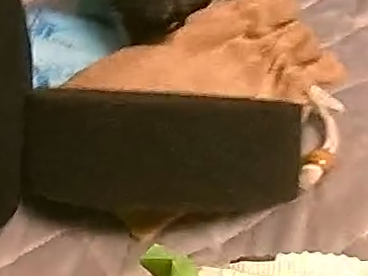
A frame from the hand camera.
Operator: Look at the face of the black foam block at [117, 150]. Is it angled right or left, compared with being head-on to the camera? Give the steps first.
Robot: Normal (right, down, forward): (-0.12, 0.15, -0.98)
Result: left
